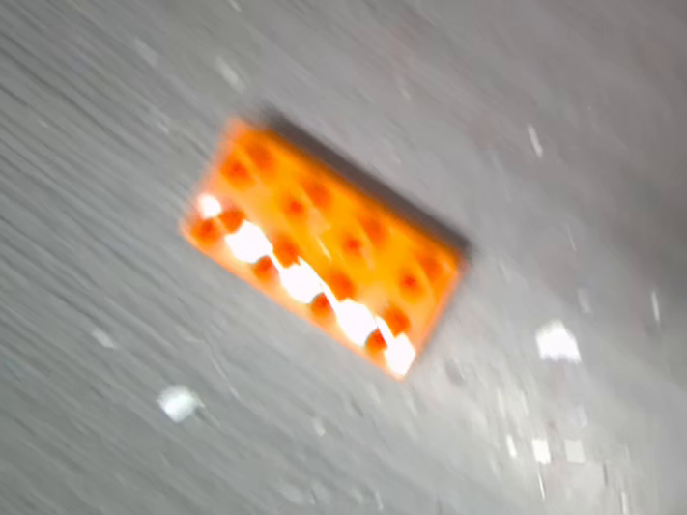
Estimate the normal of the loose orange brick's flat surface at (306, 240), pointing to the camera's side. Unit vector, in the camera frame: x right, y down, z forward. [-0.46, 0.14, -0.88]
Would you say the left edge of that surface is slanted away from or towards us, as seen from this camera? away
